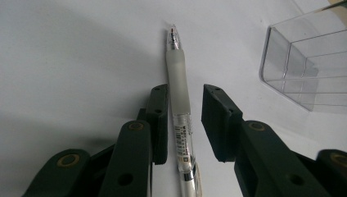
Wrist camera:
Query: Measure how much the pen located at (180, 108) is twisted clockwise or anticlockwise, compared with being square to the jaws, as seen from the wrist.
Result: 6° anticlockwise.
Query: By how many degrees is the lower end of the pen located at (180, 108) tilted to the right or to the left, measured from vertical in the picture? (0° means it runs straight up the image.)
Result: 6° right.
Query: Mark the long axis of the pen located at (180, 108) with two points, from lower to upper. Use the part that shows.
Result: (189, 196) and (172, 25)
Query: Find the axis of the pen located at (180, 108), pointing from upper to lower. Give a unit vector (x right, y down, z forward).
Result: [0.11, 0.99, 0.06]
